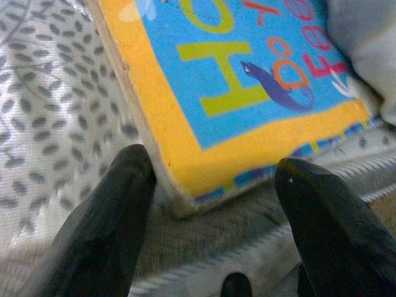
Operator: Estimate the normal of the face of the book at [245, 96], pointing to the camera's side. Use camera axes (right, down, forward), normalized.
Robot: (0.41, -0.30, -0.86)
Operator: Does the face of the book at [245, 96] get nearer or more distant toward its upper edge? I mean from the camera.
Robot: More distant
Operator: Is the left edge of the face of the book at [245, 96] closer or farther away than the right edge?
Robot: Closer
